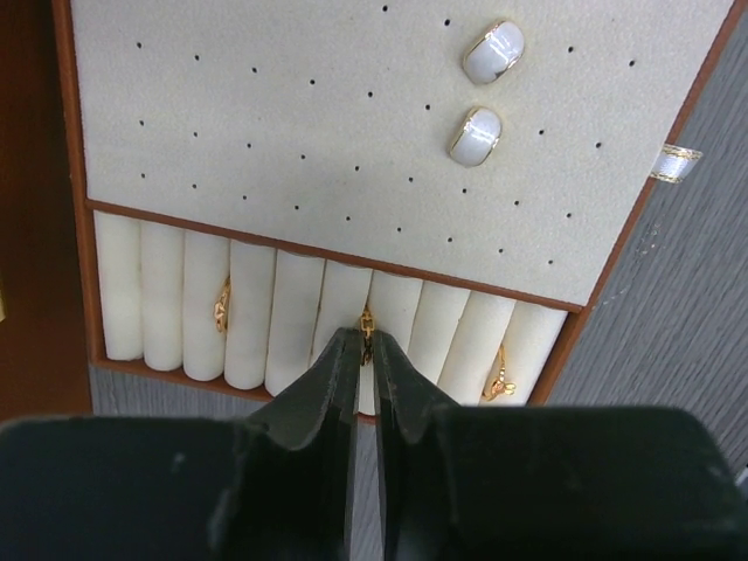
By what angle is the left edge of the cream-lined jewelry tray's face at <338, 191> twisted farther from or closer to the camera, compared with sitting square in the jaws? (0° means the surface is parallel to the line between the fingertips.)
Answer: 6 degrees farther from the camera
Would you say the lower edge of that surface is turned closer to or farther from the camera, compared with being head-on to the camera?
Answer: farther from the camera
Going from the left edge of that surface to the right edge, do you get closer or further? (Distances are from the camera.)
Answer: closer
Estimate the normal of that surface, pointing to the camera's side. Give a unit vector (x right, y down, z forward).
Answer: x=-0.09, y=0.48, z=-0.87
